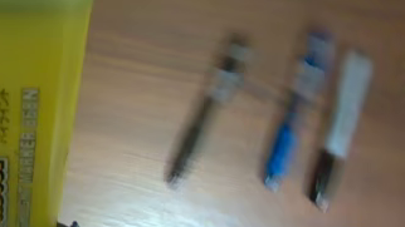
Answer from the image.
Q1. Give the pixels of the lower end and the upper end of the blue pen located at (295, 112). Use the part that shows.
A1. (267, 188) and (325, 33)

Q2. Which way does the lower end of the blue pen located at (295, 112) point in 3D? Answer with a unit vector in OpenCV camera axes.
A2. [-0.31, 0.95, 0.00]

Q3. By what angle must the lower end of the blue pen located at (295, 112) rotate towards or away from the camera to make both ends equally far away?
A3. turn it 3 deg away from the camera

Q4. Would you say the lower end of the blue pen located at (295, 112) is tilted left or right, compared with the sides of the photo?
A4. left

